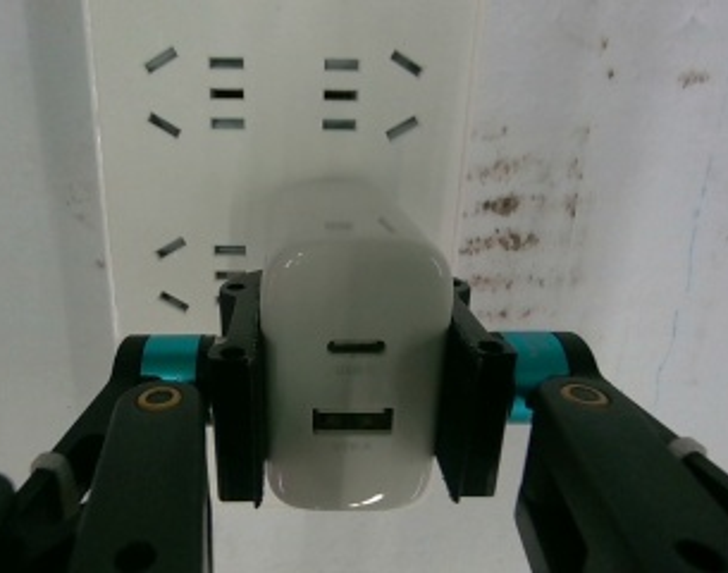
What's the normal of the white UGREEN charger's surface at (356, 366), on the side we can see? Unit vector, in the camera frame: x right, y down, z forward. x=0.15, y=0.29, z=-0.95
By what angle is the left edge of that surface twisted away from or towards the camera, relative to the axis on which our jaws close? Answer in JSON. {"direction": "none", "degrees": 0}
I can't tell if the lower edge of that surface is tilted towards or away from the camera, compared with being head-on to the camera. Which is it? away
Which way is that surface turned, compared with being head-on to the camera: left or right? right
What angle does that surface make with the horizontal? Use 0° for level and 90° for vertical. 1°
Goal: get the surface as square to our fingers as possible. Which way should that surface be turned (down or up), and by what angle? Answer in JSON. {"turn": "none", "degrees": 0}
